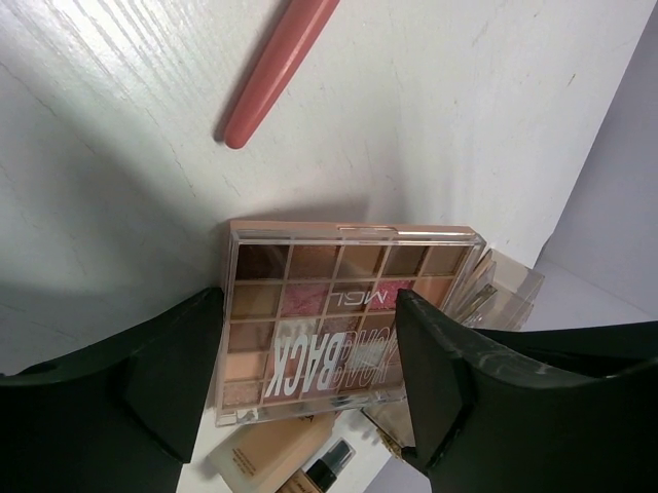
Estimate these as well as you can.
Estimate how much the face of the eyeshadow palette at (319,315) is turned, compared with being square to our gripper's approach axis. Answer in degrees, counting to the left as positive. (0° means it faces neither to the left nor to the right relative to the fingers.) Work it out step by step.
Normal (right, down, forward): (0.32, 0.57, -0.76)
Fingers: (0.00, -0.77, 0.64)
Result: -19
